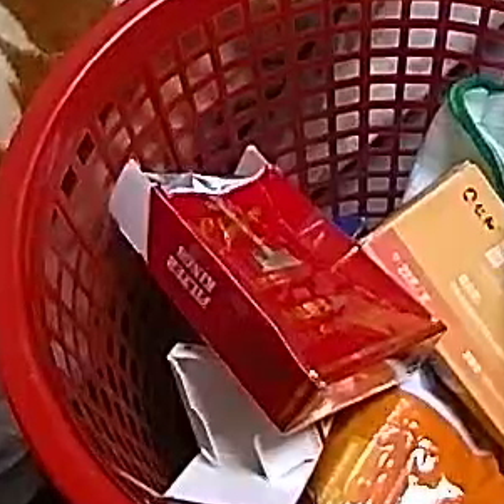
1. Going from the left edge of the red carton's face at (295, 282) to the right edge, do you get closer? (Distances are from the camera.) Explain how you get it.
Normal (right, down, forward): [0.40, -0.70, -0.59]
Result: No
